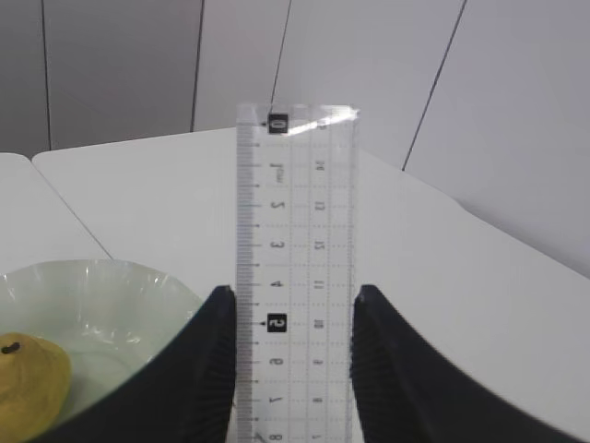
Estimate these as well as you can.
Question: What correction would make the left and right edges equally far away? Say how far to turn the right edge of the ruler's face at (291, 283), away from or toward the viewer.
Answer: turn it 5° toward the viewer

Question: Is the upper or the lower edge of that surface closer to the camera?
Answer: upper

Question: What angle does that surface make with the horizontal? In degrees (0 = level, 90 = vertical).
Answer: 64°

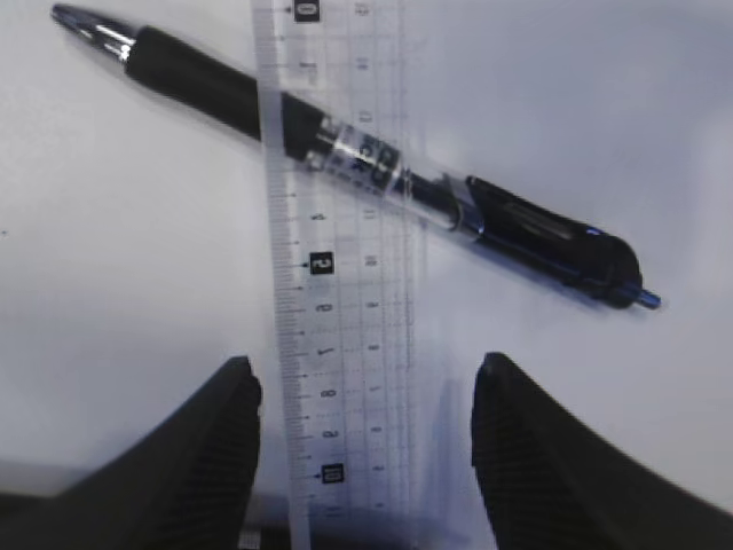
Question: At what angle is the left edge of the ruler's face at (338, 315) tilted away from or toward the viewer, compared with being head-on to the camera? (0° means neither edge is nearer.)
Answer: 5° toward

